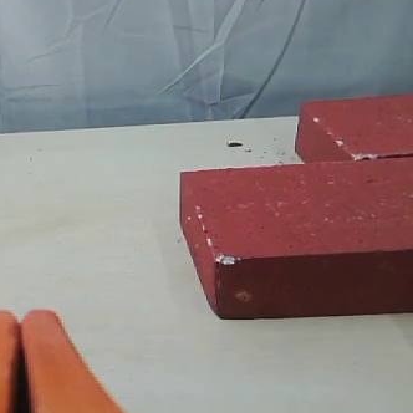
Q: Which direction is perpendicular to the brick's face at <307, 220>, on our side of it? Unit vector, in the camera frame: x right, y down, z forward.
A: [0.05, -0.86, -0.51]
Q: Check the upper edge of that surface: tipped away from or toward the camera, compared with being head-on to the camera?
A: Away from the camera.
